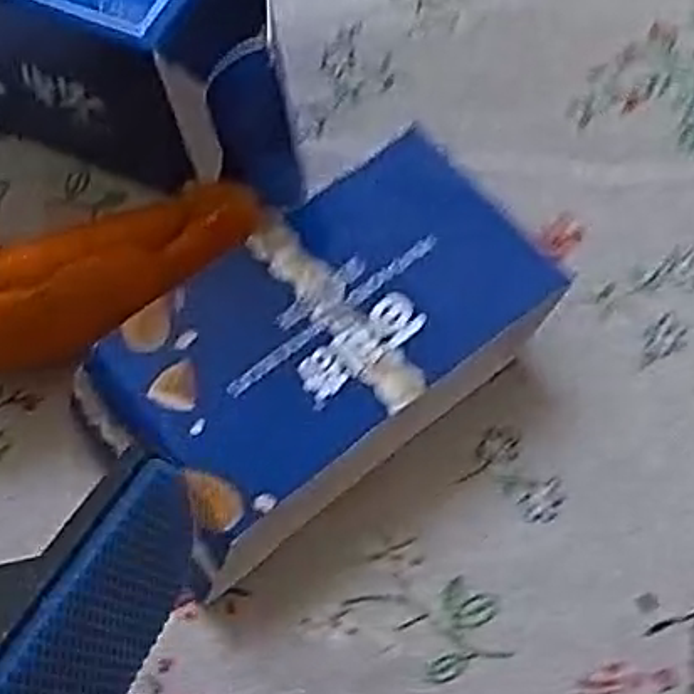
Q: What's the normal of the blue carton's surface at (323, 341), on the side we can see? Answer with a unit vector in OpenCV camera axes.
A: [-0.16, -0.40, -0.90]
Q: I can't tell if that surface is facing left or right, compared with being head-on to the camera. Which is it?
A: Left.
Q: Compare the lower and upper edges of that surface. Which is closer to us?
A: The lower edge.
